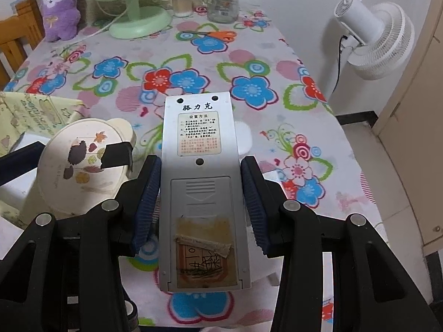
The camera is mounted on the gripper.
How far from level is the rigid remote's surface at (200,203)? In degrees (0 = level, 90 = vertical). 6°
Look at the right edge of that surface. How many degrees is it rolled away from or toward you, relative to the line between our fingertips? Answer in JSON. {"direction": "toward", "degrees": 6}
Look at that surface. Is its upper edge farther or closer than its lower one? farther
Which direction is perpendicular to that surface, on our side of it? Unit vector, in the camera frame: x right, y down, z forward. (-0.02, -0.40, -0.92)
